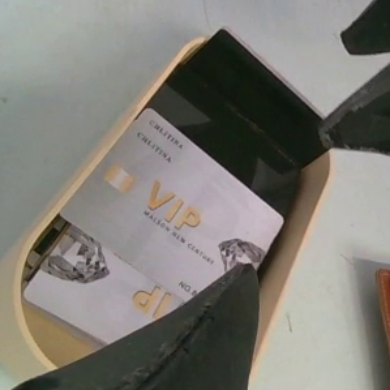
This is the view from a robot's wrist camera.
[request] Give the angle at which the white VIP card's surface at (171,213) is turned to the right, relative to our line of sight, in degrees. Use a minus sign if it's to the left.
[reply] 25
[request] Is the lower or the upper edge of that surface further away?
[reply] Upper.
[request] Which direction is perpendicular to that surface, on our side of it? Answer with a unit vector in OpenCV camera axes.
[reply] [0.44, -0.23, -0.87]
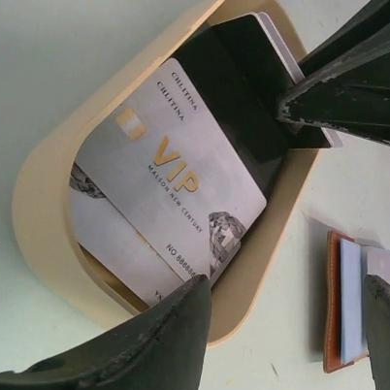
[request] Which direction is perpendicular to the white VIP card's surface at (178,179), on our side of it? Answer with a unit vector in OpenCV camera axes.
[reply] [0.58, -0.01, -0.82]
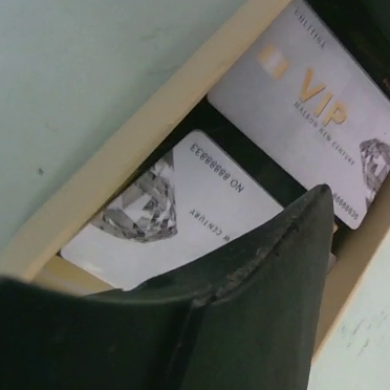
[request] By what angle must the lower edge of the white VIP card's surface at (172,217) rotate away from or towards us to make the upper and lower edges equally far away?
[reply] Turn it towards us by 18 degrees.
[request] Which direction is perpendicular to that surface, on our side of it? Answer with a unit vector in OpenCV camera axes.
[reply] [0.28, 0.26, -0.92]
